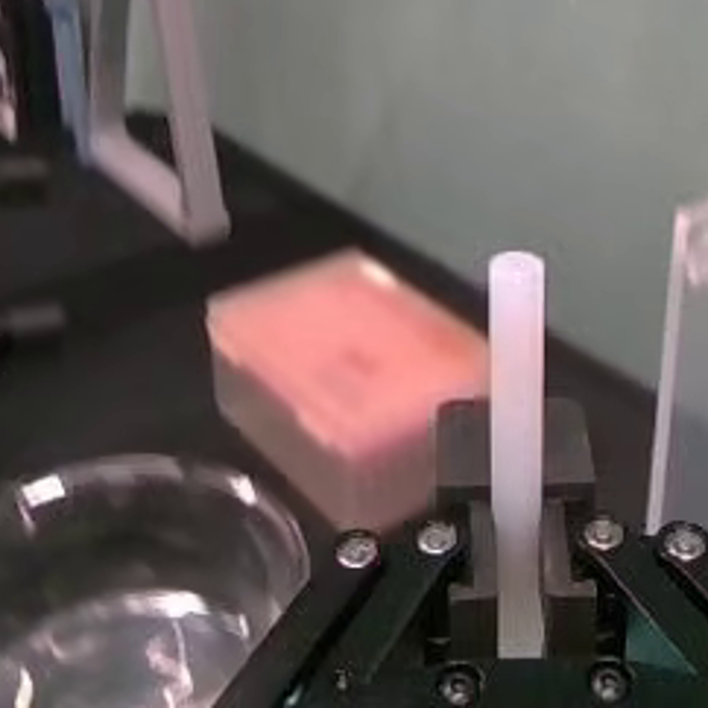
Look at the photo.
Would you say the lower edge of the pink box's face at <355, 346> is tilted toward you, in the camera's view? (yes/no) Yes.
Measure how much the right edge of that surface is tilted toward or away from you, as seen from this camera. Toward by 5 degrees.
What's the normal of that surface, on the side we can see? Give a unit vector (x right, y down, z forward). [-0.05, -0.81, -0.58]
